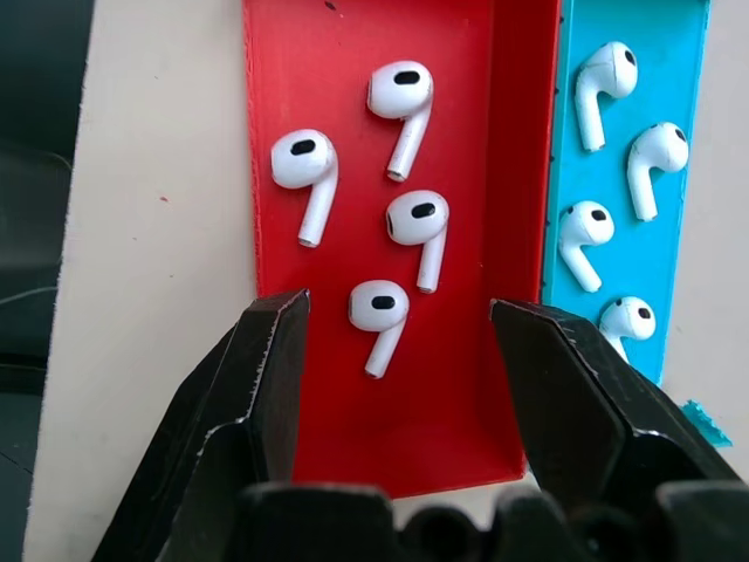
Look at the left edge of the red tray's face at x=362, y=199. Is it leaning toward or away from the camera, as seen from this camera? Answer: toward
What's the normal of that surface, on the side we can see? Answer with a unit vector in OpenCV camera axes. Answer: [0.20, 0.18, -0.96]
